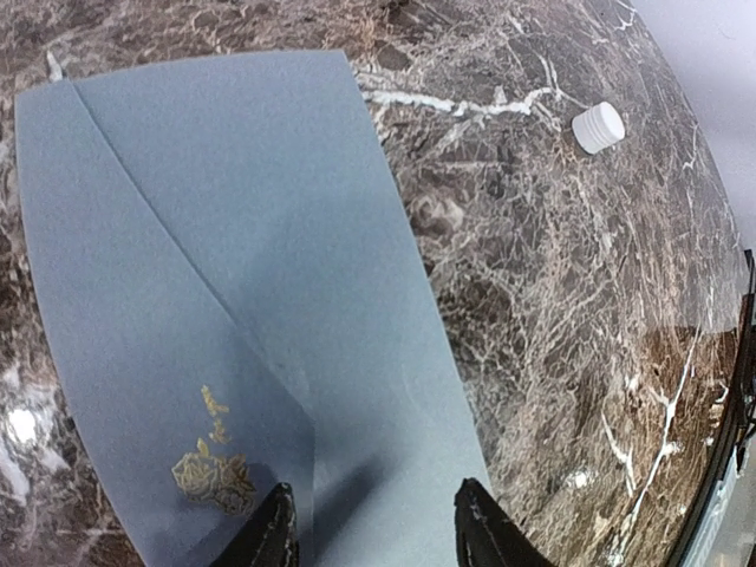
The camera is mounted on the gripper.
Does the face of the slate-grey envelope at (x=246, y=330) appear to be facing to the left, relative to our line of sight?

Nope.

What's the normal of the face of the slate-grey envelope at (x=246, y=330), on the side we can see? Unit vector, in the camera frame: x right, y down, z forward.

x=0.46, y=-0.17, z=-0.87

